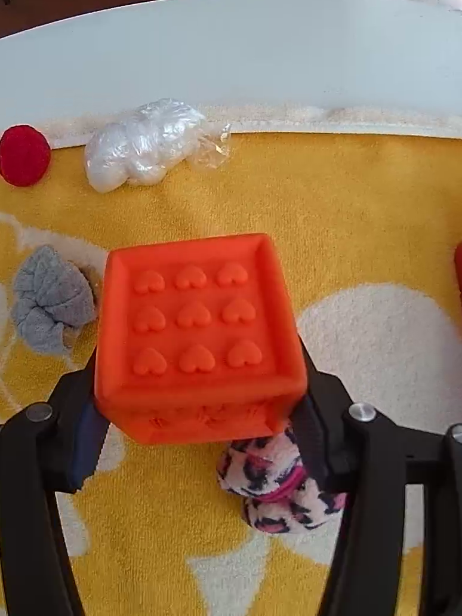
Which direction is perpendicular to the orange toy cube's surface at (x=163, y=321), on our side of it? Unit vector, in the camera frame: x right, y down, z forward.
(-0.02, -0.51, -0.86)
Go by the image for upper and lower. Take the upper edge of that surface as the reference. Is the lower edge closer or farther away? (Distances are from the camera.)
Closer.
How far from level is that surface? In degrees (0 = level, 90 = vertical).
17 degrees.
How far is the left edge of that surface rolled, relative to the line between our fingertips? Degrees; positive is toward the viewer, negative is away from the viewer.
-5
